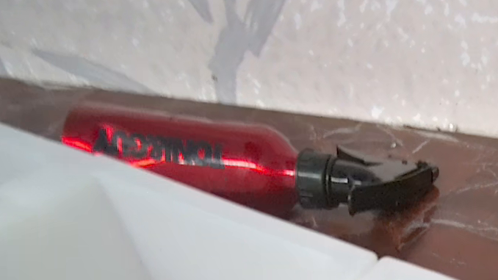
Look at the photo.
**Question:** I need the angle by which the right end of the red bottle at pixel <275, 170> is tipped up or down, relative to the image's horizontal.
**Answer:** down by 10 deg

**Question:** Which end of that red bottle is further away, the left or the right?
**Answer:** left

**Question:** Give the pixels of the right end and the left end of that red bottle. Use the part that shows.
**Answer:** <435, 198> and <62, 133>

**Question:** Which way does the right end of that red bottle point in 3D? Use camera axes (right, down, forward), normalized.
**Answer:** x=0.94, y=0.08, z=-0.34

